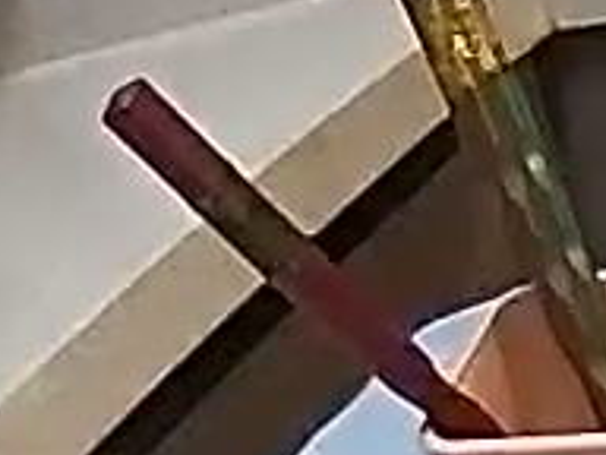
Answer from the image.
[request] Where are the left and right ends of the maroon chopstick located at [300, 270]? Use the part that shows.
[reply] [114, 89] and [491, 448]
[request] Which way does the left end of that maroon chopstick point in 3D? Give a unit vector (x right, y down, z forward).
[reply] (-0.67, -0.63, -0.40)
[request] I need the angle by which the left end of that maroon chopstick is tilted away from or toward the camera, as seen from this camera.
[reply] toward by 25 degrees
